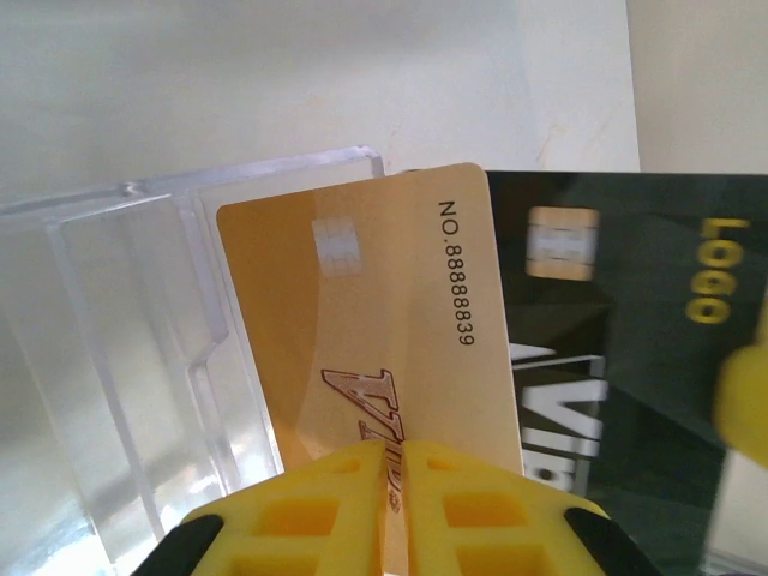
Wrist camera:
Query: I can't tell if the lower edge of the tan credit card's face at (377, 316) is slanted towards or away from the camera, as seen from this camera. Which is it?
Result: Away.
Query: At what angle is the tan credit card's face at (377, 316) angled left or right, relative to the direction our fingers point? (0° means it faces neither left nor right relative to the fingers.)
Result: Left by 22°.
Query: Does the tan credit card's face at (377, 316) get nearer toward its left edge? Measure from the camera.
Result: Nope.
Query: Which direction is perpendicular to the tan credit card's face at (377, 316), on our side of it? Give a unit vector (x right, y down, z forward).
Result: (-0.38, 0.28, -0.88)
